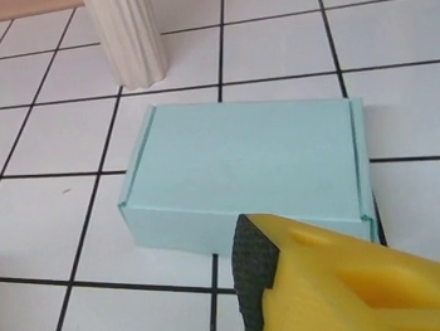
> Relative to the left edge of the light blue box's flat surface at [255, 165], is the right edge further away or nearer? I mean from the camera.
nearer
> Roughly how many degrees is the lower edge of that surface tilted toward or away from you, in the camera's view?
toward by 41°
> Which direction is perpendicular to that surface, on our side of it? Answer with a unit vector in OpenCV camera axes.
[-0.17, -0.65, -0.75]
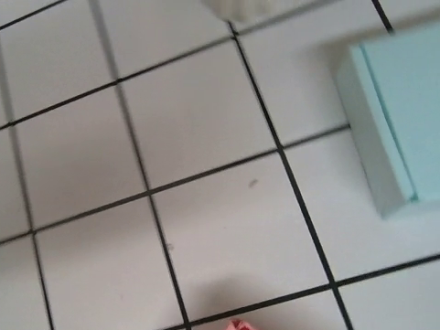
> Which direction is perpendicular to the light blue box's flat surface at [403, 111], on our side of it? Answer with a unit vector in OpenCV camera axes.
[-0.08, -0.31, -0.95]
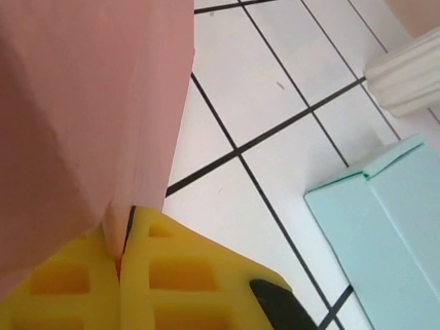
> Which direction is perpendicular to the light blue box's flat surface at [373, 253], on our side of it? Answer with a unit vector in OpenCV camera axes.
[-0.58, 0.22, -0.79]
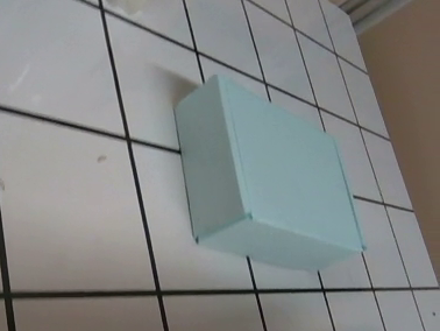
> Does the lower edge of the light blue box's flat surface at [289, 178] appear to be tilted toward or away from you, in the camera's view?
toward
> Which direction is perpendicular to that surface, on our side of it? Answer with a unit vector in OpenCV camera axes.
[0.76, -0.42, -0.50]
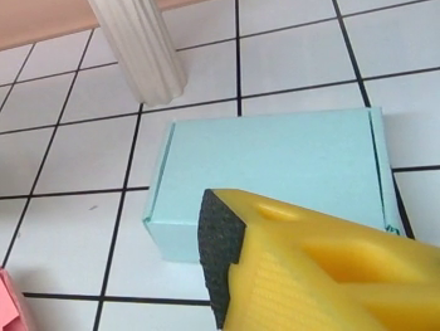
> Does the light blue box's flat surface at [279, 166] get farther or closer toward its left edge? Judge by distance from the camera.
farther
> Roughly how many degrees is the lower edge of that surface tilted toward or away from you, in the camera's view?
toward by 41°
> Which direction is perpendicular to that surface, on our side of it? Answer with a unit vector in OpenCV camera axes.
[-0.25, -0.65, -0.72]
